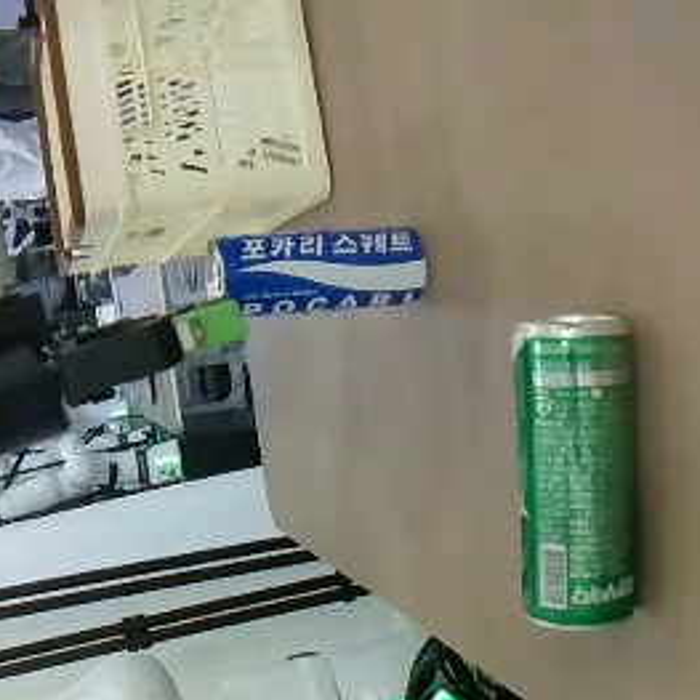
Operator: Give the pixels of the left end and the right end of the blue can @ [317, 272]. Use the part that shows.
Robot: [210, 284] and [425, 263]
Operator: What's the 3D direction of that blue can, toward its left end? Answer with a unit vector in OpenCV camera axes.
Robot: (-0.90, 0.12, -0.42)
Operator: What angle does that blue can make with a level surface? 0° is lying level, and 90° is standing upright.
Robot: 83 deg
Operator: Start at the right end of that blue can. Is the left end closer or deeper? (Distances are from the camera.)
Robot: closer
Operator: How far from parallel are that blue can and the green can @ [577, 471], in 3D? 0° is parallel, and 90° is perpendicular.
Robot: 89 deg
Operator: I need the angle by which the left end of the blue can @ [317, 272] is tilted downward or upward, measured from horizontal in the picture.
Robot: 5 deg down
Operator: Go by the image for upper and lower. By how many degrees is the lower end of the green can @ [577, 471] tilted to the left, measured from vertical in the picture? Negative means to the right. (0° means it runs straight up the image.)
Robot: -2
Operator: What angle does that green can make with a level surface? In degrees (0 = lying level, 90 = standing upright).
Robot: 0 deg
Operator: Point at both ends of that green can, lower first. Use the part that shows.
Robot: [579, 627] and [570, 315]
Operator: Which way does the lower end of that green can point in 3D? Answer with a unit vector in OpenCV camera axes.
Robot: (0.09, 0.99, 0.05)
